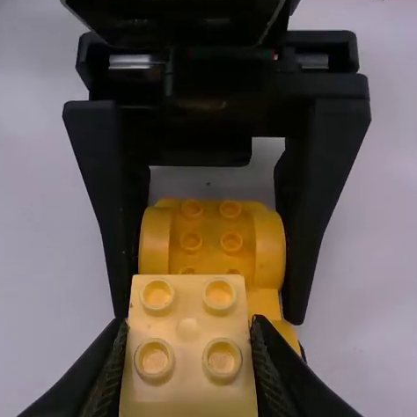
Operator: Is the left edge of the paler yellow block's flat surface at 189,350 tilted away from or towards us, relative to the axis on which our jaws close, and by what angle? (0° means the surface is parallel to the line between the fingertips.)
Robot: 0°.
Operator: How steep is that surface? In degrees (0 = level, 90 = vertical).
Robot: 2°.
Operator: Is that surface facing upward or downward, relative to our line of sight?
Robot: Up.
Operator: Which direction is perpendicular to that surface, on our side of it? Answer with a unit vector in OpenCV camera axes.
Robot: x=0.03, y=-0.60, z=-0.80
